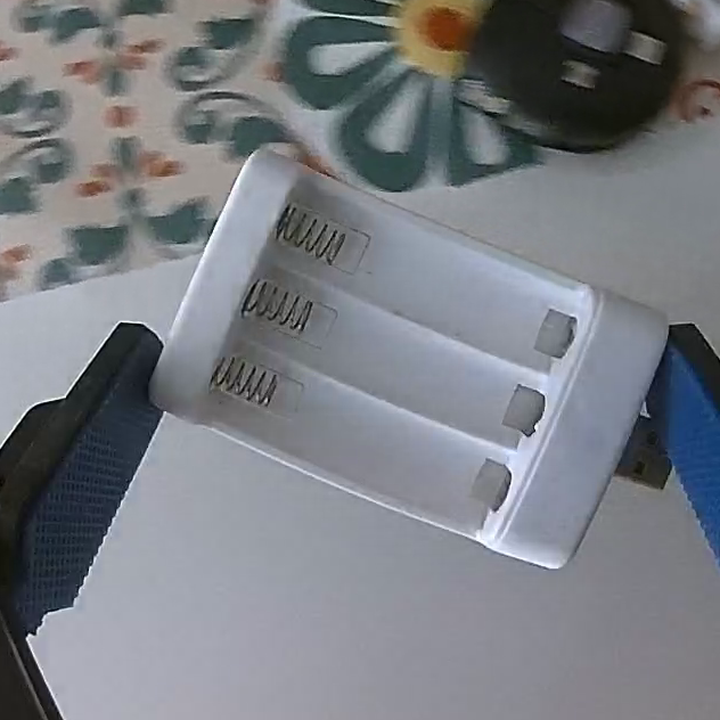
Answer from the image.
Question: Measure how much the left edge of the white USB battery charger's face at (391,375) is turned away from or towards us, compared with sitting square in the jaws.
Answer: 0°

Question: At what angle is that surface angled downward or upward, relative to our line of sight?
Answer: 4° down

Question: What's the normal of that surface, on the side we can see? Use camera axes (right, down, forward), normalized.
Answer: [-0.05, 0.05, -1.00]

